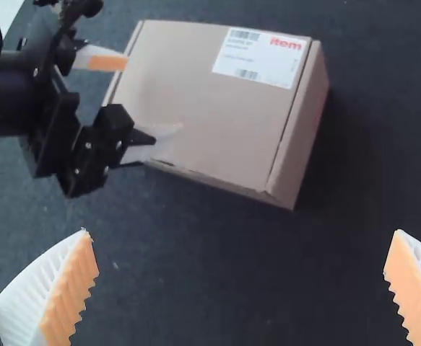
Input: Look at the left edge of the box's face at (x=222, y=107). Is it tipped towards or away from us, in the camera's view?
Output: away
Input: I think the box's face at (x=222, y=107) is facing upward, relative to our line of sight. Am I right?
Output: yes
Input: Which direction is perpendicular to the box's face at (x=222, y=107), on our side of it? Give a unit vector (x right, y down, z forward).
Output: [-0.35, -0.21, -0.91]
